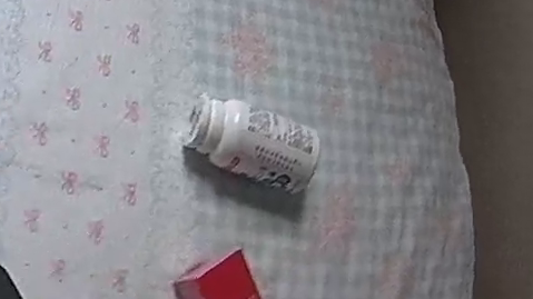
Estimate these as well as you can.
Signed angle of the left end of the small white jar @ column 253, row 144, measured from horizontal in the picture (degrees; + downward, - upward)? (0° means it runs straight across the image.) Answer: -19
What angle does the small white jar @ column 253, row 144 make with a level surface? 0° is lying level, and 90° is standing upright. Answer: 9°
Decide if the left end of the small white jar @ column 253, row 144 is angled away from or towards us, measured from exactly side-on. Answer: towards
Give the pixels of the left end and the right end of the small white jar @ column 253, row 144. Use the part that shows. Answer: column 189, row 122 and column 316, row 166
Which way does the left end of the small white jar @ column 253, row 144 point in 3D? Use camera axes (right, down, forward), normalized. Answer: [-0.90, -0.30, -0.33]
